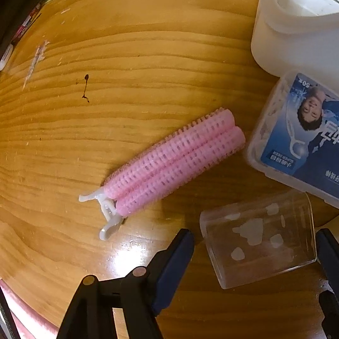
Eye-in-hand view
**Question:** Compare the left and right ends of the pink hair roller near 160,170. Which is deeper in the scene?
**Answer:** left

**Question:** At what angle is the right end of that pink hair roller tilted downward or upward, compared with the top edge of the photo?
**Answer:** up by 33 degrees

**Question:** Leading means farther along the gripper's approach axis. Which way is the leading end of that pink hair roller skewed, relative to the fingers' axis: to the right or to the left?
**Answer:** right

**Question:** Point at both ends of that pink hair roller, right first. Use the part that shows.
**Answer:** 238,124 and 88,222

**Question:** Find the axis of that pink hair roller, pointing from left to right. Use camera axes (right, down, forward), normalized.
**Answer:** (0.84, -0.51, -0.19)

